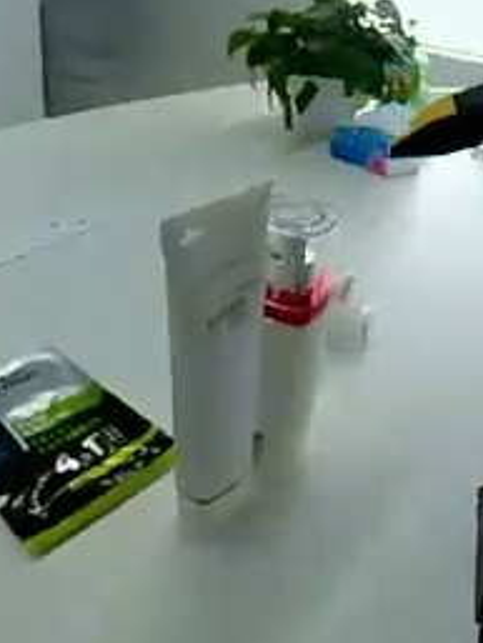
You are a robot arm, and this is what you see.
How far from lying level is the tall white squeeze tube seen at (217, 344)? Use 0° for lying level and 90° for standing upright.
87 deg
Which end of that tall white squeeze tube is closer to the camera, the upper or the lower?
the upper end
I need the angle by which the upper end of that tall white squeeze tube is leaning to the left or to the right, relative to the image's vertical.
0 deg
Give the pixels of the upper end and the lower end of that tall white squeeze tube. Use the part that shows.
(217, 182) and (216, 505)
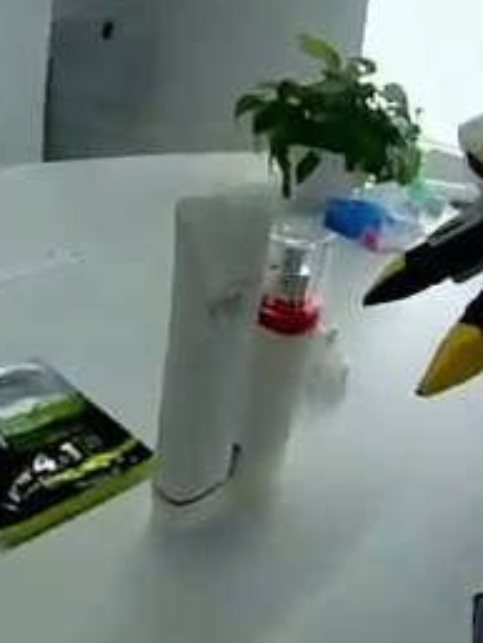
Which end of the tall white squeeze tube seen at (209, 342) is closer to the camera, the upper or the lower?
the upper end
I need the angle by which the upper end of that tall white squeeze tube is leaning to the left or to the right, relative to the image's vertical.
to the right by 7 deg
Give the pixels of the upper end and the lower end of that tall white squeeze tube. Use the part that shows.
(228, 178) and (186, 506)
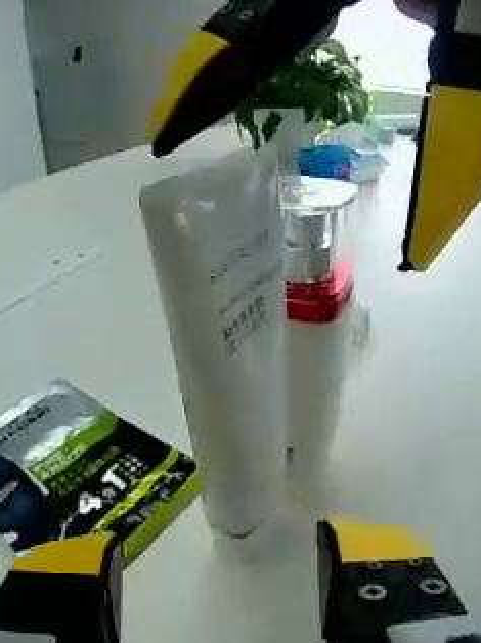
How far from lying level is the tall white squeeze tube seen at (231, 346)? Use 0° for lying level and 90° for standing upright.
88 deg
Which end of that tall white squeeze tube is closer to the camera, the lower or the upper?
the upper end
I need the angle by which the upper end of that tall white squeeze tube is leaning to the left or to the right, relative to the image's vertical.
to the left by 6 deg
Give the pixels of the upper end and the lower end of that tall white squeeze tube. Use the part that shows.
(210, 154) and (250, 538)
